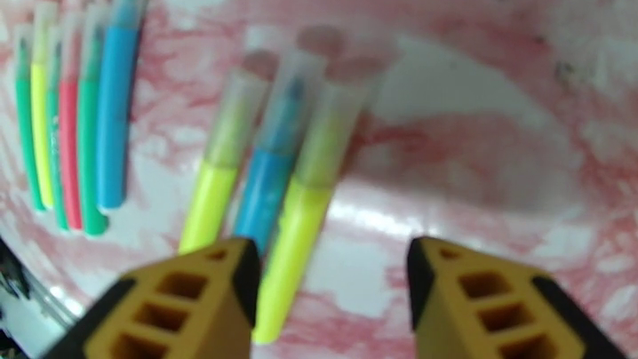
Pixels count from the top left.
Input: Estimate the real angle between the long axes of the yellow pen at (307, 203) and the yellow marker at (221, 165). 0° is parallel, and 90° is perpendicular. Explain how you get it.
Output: Ends: upper (356, 54); lower (259, 344)
Axis, lower to upper (right, down, forward): (0.30, -0.90, -0.33)
Other ends: upper (252, 72); lower (194, 258)
Other axis, lower to upper: (0.34, -0.89, -0.31)
Result: 3°
